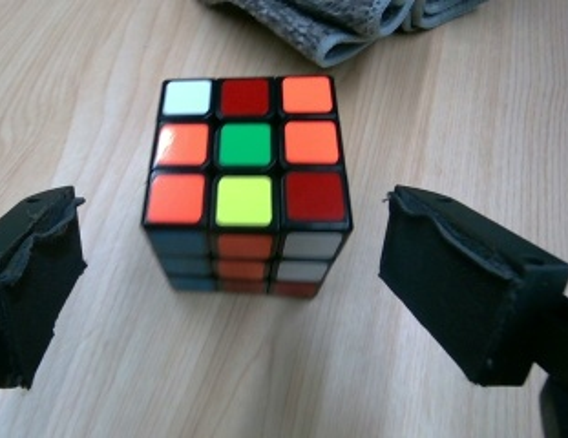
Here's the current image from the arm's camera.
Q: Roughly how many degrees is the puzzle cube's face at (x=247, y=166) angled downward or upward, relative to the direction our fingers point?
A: 45 degrees up
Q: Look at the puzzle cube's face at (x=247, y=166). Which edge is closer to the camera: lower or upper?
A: Lower
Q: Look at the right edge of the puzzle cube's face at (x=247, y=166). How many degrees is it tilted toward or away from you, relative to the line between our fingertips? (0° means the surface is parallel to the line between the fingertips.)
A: 4 degrees toward
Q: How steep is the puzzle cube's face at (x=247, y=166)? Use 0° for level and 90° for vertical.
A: 1 degree
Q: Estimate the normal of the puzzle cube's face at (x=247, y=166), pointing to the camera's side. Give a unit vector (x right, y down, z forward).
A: (0.10, -0.46, -0.88)
